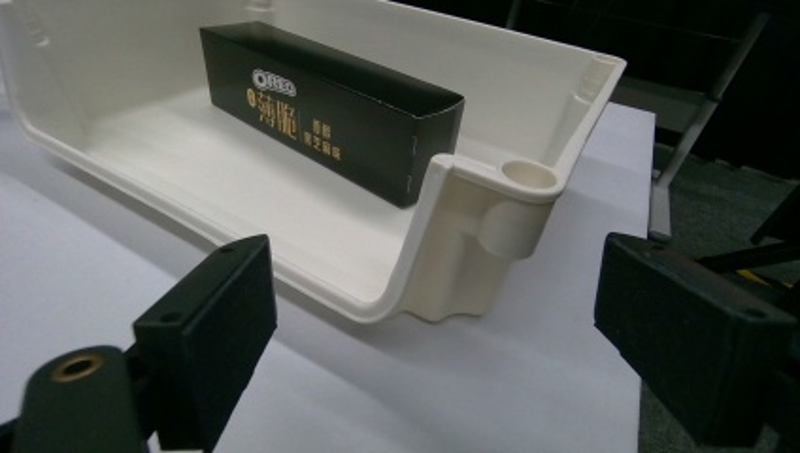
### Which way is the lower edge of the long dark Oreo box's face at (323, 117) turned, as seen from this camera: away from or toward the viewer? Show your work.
Normal (right, down, forward): (-0.60, 0.43, -0.67)
Result: away from the viewer

